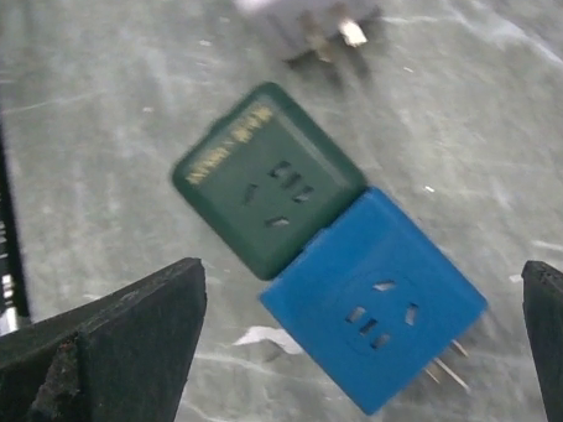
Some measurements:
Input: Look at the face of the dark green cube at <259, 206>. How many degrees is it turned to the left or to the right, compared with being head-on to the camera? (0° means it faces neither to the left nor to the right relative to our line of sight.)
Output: Left by 18°
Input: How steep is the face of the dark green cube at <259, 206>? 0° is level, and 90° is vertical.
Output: 3°
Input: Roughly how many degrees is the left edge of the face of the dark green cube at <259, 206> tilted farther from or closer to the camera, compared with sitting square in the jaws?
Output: Farther by 4°
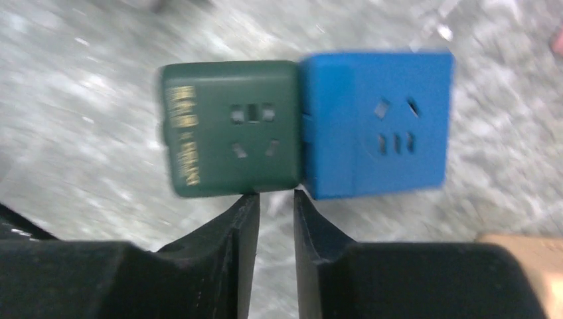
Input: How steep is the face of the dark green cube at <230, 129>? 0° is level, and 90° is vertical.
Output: 4°
